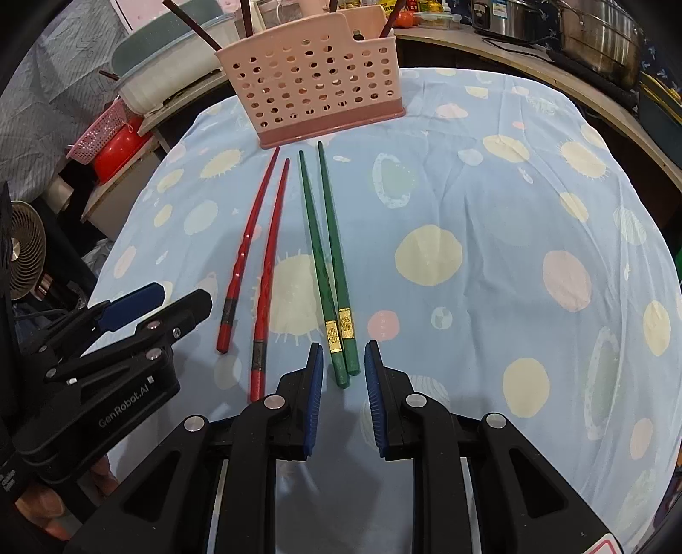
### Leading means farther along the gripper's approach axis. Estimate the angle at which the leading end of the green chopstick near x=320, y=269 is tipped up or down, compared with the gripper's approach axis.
44 deg up

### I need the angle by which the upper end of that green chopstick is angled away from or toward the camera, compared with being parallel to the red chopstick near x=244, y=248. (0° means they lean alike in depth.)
3 deg away from the camera

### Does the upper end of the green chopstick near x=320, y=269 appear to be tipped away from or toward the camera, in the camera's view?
Away from the camera

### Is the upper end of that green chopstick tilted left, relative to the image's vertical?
Yes

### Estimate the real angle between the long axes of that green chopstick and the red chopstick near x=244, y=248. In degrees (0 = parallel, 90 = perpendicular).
13 deg

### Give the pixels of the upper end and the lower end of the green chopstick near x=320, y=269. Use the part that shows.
x=300, y=150 and x=343, y=388

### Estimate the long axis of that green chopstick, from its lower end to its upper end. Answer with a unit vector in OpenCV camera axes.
x=-0.19, y=-0.82, z=0.54

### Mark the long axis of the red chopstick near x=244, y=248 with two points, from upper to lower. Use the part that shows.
x=278, y=146 and x=221, y=353

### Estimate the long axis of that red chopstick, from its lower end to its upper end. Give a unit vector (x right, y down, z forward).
x=0.03, y=-0.86, z=0.51

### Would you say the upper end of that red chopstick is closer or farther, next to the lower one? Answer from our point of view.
Farther

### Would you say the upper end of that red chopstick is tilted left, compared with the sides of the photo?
No

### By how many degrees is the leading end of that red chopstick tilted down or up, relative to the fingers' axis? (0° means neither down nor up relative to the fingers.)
46 deg up

